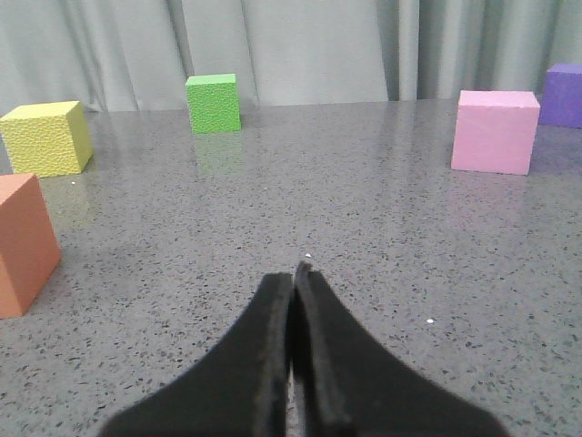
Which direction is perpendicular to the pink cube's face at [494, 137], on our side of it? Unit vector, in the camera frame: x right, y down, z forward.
x=-0.37, y=0.45, z=-0.82
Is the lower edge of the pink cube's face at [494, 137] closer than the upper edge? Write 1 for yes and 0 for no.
0
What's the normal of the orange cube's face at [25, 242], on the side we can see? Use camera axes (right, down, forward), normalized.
x=1.00, y=-0.08, z=0.06
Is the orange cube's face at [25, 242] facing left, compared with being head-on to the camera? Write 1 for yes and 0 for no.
0
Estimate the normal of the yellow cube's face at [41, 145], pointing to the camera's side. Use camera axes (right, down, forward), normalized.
x=0.24, y=0.45, z=-0.86
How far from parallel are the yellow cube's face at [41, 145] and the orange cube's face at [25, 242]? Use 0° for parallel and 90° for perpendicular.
81°
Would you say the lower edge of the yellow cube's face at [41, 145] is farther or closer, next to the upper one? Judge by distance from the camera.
Farther
